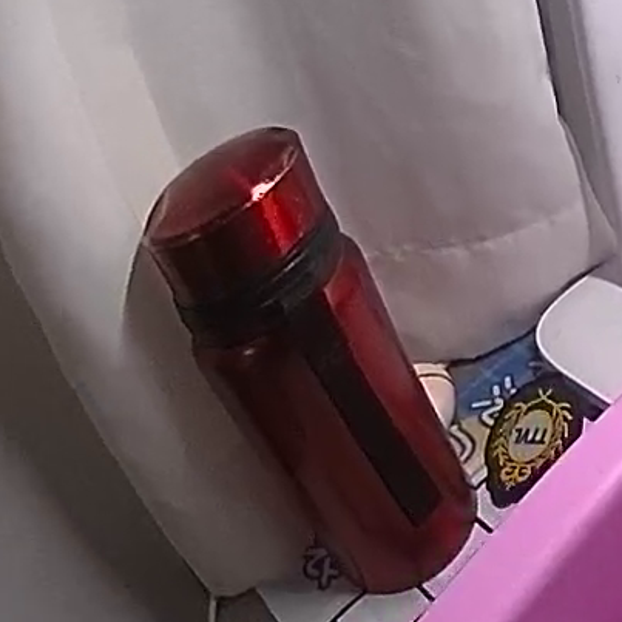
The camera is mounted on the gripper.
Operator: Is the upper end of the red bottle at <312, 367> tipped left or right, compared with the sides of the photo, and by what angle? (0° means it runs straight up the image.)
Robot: 29° left
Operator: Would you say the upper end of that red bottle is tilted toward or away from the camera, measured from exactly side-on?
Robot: toward
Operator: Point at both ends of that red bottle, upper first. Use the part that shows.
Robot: <206, 151> and <440, 573>
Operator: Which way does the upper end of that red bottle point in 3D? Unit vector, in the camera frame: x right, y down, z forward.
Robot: [-0.46, -0.79, -0.40]
